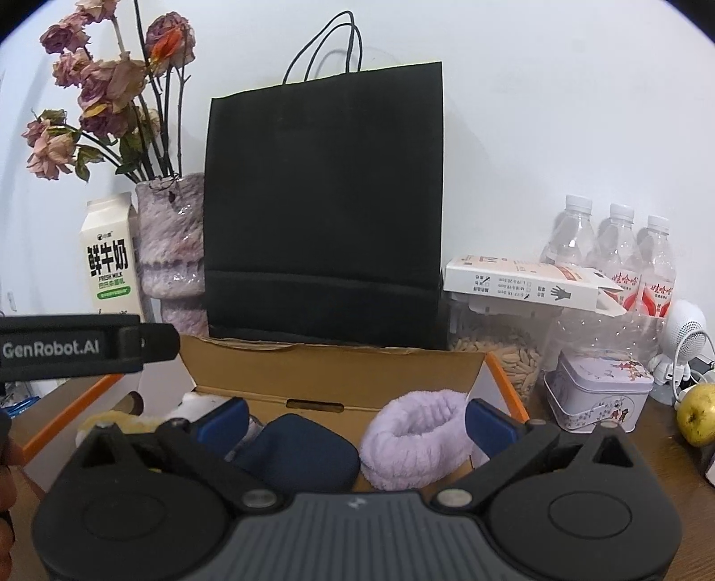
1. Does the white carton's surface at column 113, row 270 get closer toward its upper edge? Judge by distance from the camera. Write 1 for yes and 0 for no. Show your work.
Normal (right, down, forward): (0.41, 0.24, -0.88)
Result: 1
